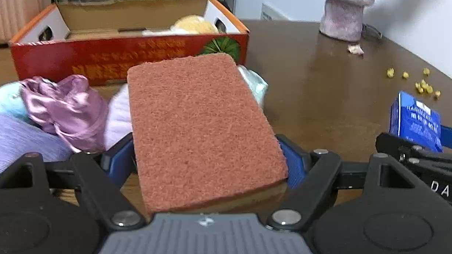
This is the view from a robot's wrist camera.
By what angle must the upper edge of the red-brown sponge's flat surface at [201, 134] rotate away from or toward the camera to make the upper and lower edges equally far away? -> turn it toward the camera by 33 degrees
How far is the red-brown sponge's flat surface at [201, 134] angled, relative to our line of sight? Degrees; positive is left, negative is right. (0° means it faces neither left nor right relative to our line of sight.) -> -1
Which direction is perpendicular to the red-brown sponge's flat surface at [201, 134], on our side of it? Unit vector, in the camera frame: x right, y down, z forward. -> x=0.08, y=-0.57, z=-0.82
